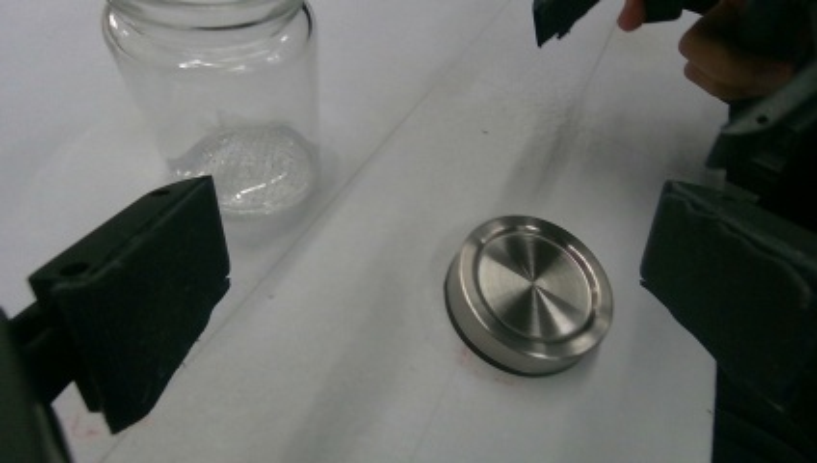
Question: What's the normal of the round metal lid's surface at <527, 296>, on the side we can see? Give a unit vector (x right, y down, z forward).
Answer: (0.17, -0.56, -0.81)

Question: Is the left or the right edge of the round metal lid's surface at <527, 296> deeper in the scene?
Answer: The right edge

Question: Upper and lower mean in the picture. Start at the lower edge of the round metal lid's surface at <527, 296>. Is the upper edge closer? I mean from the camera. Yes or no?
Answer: No

